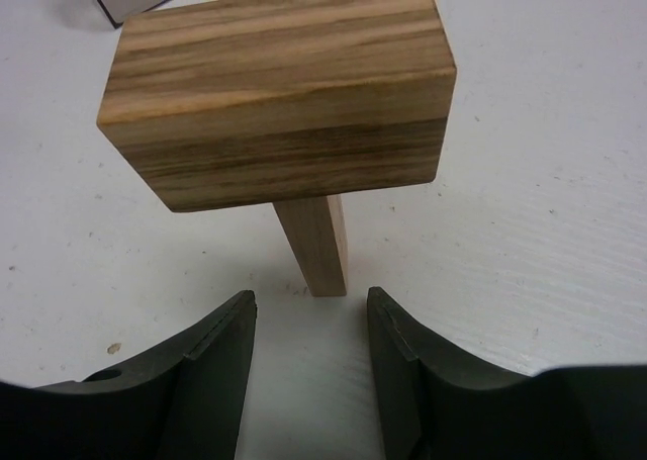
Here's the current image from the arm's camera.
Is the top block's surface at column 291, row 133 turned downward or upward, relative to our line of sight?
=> down
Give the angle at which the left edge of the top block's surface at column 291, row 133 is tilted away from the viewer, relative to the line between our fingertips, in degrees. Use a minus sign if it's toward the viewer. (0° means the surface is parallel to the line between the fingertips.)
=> -3
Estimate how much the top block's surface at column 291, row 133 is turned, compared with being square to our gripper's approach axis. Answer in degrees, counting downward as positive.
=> 10
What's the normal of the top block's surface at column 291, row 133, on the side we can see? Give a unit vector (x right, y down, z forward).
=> x=0.05, y=0.84, z=-0.54
